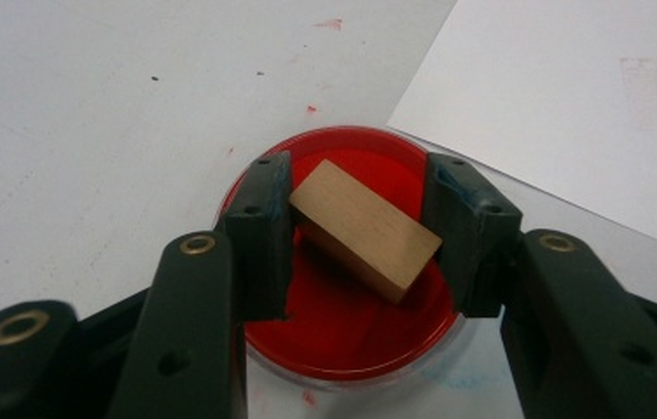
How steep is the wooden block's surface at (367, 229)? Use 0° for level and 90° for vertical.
9°.
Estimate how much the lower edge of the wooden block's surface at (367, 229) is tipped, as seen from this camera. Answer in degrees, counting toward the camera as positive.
24
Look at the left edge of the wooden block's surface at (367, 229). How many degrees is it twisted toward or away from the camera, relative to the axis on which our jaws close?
4° toward.
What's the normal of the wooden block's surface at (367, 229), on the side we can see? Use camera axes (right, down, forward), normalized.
[0.04, -0.45, -0.89]
